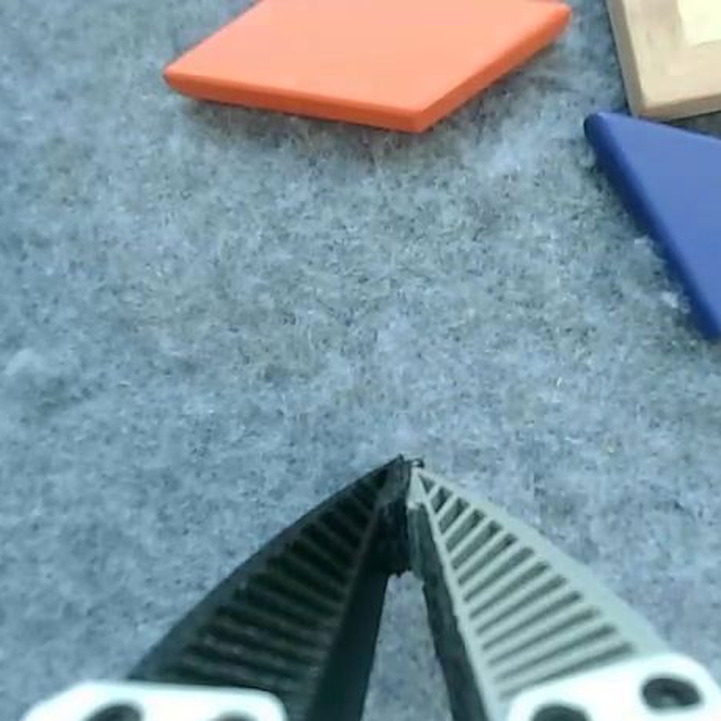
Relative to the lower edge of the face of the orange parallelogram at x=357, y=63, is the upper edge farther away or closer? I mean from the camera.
farther away
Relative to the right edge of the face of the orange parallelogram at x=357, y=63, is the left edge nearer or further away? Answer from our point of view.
further away
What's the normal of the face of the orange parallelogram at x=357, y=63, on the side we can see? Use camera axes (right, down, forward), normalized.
x=-0.20, y=-0.08, z=-0.98
